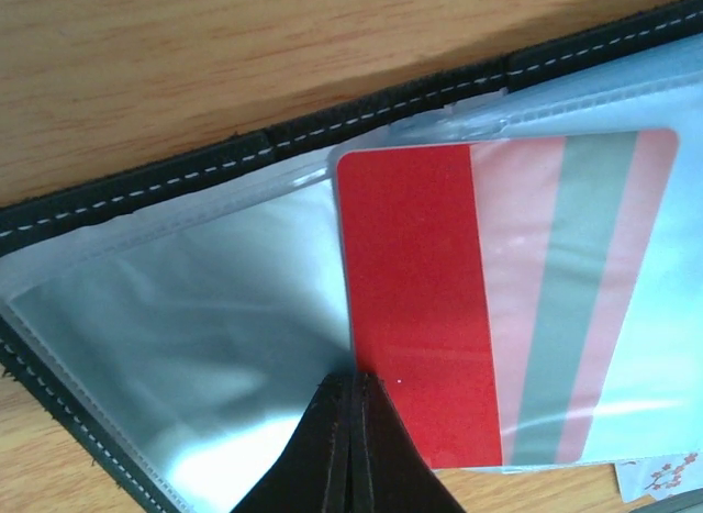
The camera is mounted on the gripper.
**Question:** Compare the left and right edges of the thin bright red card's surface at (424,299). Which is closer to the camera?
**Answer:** the left edge

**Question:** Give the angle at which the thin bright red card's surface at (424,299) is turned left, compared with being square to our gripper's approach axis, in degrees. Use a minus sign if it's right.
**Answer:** -5

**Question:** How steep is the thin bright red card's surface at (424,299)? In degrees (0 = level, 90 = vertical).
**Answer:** 9°

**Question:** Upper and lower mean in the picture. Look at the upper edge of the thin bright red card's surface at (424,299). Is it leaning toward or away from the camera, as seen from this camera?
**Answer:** toward the camera

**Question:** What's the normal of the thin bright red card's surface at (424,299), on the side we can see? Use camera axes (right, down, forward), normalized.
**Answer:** (0.08, 0.45, -0.89)

